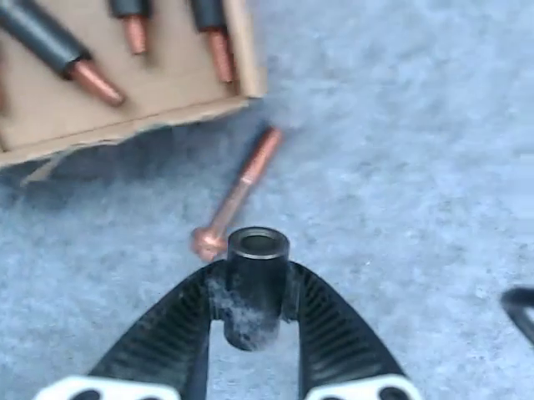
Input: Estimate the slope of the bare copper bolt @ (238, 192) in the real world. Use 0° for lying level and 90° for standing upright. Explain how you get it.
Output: Ends: upper (278, 129); lower (198, 257)
Axis, lower to upper (right, down, forward): (0.53, -0.82, -0.22)
Up: (-0.07, 0.34, -0.94)
Result: 6 degrees.
